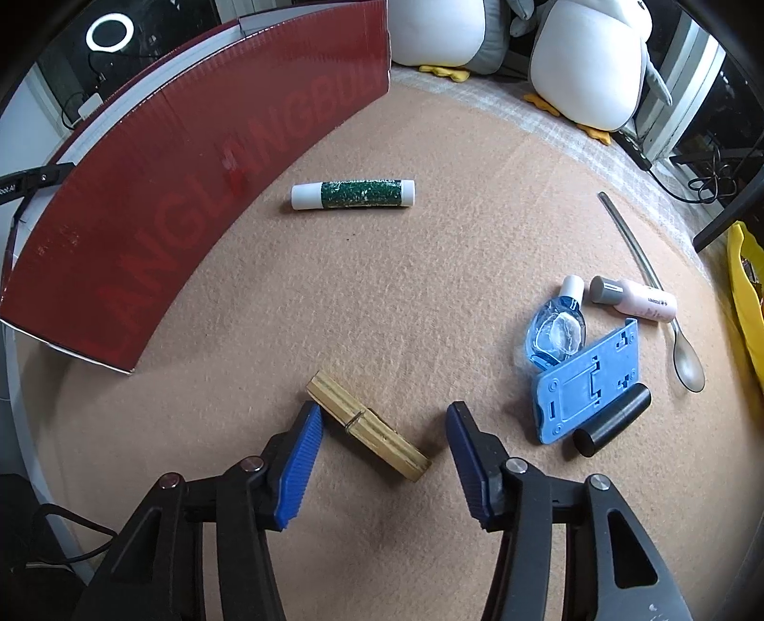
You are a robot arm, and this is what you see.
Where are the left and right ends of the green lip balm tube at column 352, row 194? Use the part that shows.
column 291, row 199 and column 414, row 193

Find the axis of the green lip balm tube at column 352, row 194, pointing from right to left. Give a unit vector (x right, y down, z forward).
(-1.00, 0.00, 0.03)

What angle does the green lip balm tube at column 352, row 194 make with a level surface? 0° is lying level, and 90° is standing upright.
0°.

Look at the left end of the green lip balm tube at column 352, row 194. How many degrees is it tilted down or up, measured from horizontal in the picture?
3° down.

